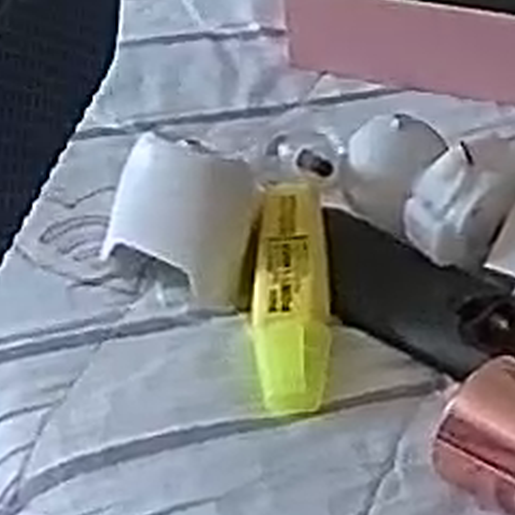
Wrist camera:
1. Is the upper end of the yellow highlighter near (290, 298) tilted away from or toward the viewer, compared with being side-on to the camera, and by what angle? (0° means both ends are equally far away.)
43° away
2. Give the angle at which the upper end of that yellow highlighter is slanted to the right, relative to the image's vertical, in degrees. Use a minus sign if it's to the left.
0
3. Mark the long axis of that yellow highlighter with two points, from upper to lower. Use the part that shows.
(290, 178) and (292, 417)
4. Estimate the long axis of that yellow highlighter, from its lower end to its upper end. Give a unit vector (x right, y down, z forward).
(0.04, -0.72, 0.70)
